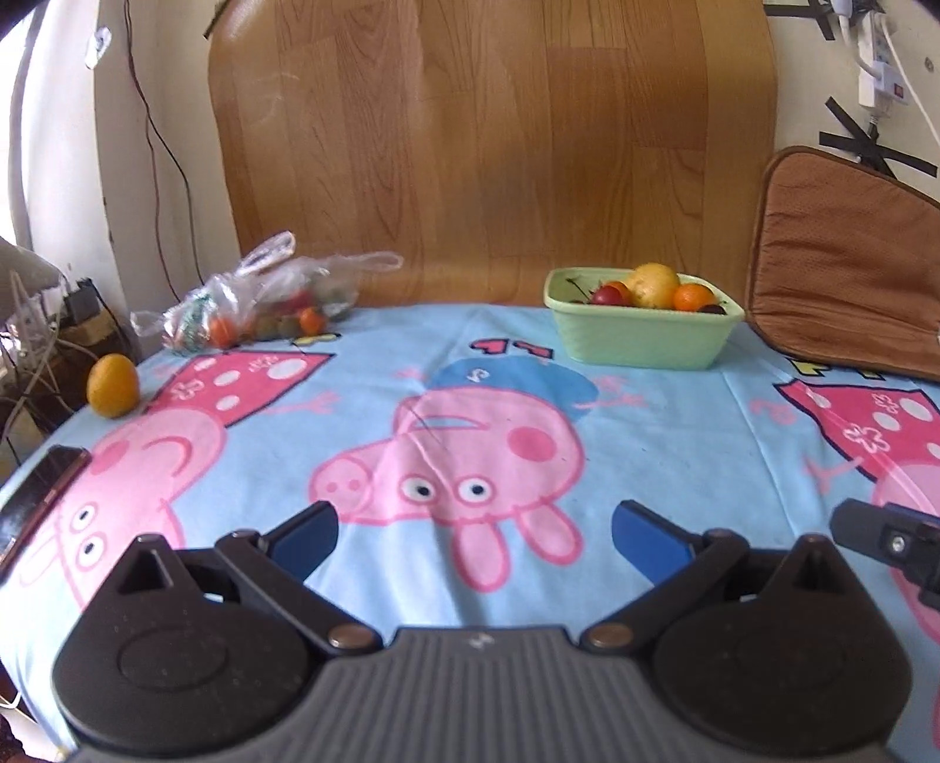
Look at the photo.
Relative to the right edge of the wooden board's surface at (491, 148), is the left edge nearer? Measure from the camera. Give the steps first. Normal (right, down, forward): (-0.27, 0.54, -0.80)
Result: No.
